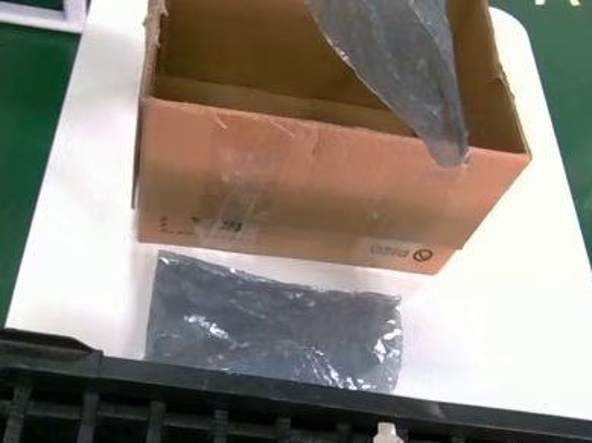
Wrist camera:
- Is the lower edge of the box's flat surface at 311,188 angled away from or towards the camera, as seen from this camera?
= away
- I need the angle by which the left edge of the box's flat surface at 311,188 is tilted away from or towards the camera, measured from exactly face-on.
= towards by 5°
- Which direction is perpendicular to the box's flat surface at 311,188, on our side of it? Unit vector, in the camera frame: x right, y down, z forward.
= [0.04, 0.77, -0.63]
